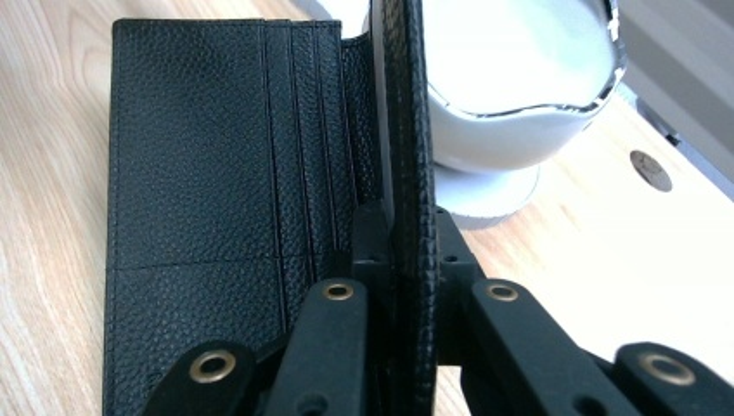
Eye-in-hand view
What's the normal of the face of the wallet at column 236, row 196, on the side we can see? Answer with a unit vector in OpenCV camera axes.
(0.13, -0.23, -0.97)
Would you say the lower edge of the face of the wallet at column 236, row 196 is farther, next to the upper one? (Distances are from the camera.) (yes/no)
No.
